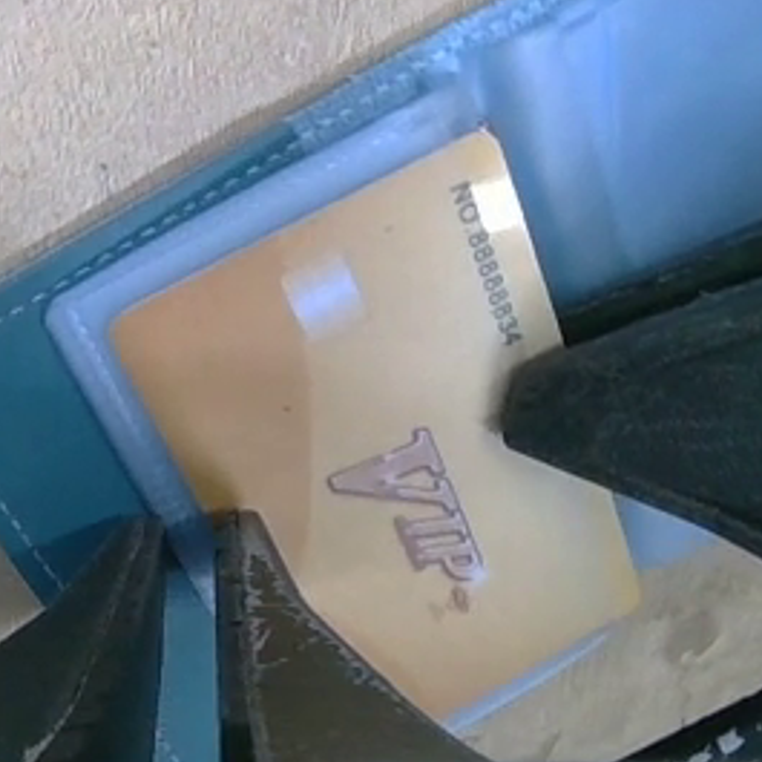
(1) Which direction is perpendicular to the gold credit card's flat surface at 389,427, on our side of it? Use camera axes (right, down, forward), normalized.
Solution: (0.39, 0.32, -0.86)
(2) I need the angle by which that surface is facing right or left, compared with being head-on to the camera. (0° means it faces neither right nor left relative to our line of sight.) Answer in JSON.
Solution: {"direction": "right", "degrees": 25}
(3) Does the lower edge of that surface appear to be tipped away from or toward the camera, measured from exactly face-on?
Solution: away
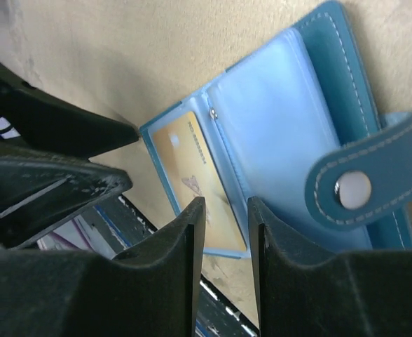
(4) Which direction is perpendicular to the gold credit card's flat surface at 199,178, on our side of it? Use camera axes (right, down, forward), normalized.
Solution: (-0.75, 0.34, -0.57)
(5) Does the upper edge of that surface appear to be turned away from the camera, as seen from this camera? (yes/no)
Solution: no
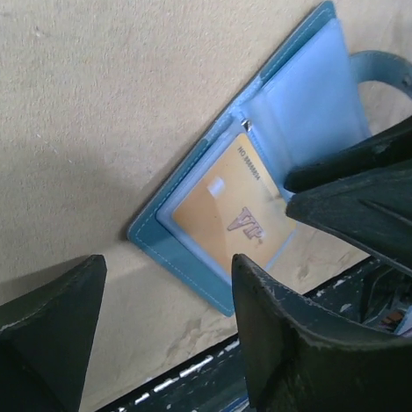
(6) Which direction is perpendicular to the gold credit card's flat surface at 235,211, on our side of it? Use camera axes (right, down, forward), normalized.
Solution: (0.61, 0.34, -0.72)
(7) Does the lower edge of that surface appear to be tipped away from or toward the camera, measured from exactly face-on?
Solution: away
